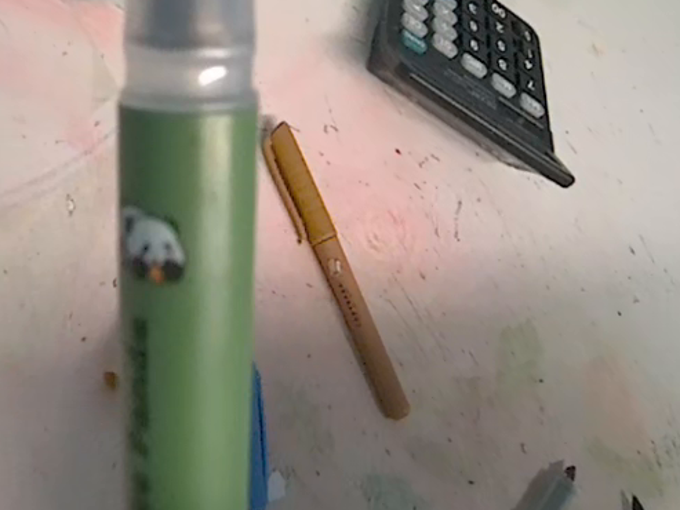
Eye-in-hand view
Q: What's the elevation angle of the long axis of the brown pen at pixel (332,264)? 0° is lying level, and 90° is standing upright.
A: 1°.
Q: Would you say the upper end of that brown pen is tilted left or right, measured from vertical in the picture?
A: Left.
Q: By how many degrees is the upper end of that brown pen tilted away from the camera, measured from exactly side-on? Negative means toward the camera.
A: 3
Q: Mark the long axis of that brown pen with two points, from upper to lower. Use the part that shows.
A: (268,121) and (401,419)
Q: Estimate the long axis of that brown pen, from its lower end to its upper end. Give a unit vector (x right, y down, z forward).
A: x=-0.43, y=-0.90, z=0.06
